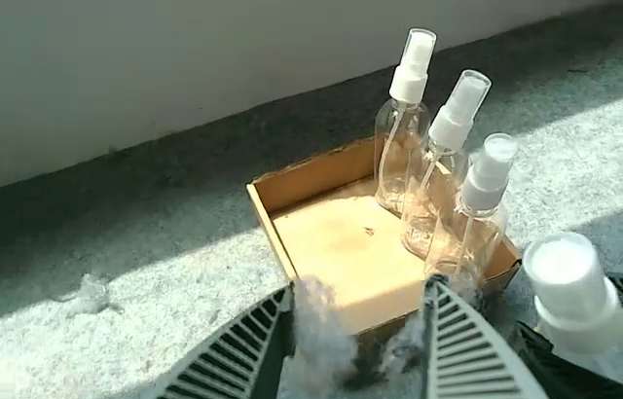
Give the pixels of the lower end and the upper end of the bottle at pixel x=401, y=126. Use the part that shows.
x=382, y=212 and x=422, y=29
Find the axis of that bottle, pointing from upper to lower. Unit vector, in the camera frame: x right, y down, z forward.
[-0.03, 0.72, 0.70]
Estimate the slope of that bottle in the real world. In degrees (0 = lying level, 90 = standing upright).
82°.
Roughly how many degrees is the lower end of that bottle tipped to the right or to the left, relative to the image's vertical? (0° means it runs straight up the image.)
12° left.
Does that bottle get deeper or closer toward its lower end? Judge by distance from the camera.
Deeper.
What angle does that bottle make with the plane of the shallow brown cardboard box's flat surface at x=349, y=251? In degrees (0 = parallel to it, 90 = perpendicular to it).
82°.
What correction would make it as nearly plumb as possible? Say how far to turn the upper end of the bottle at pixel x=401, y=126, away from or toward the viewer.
Turn it 7° toward the viewer.
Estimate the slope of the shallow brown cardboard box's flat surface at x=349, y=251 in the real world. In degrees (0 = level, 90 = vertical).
1°.
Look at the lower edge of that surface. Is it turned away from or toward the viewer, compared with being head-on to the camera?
Toward.
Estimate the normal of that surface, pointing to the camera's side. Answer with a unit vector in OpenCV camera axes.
[-0.07, -0.63, -0.77]
